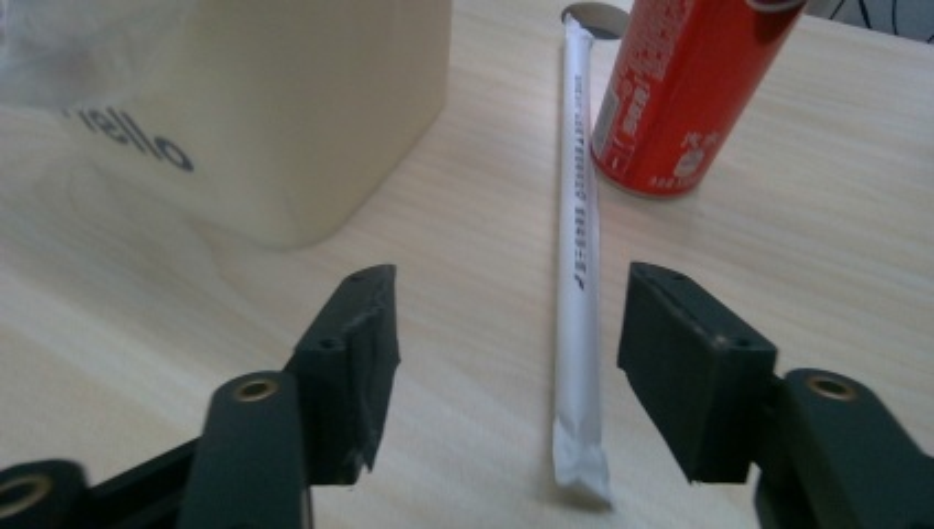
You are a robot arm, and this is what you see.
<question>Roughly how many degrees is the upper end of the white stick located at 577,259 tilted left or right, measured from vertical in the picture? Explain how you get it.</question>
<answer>Ends: upper 575,15; lower 578,500
Result: 0°.</answer>
